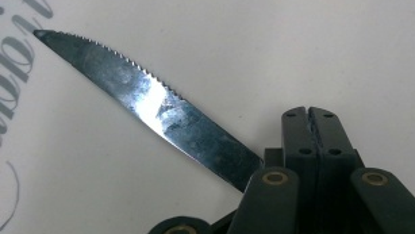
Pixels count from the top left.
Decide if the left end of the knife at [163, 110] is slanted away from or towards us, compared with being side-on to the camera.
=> Away
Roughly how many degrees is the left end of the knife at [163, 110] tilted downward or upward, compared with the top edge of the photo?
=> Up by 36 degrees
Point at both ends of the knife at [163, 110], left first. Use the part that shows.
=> [42, 22] and [253, 175]
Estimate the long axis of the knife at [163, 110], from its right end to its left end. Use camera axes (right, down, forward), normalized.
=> x=-0.78, y=-0.58, z=0.21
